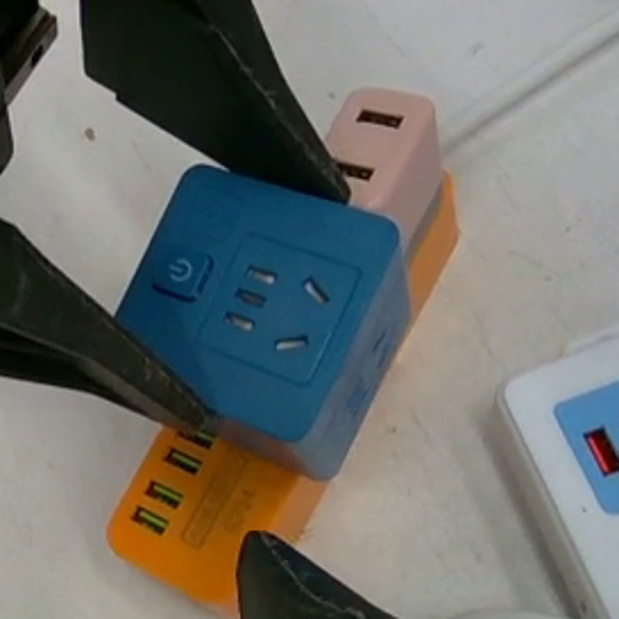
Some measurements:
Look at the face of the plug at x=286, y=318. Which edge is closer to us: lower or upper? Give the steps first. Normal (right, down, forward): [-0.12, -0.33, -0.94]
Result: lower
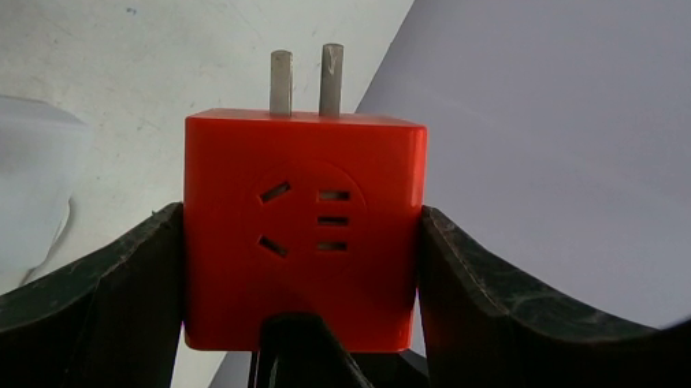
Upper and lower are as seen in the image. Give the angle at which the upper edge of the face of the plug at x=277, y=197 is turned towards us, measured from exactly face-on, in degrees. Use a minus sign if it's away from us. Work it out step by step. Normal (right, down, forward): [0.12, 0.22, -0.97]
Result: 13
